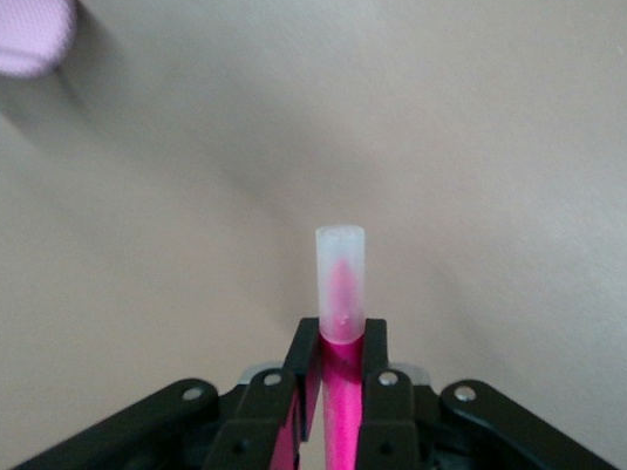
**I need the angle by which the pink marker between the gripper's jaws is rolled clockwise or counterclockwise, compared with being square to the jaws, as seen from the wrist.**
2° clockwise

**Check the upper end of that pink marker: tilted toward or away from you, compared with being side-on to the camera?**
toward me

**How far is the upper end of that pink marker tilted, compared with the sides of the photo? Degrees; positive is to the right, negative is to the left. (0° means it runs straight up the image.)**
0

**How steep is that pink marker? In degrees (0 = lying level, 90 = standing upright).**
3°

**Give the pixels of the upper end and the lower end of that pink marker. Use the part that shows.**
column 340, row 225 and column 342, row 469

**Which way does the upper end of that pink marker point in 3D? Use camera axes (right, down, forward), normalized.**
(-0.02, -0.96, -0.28)

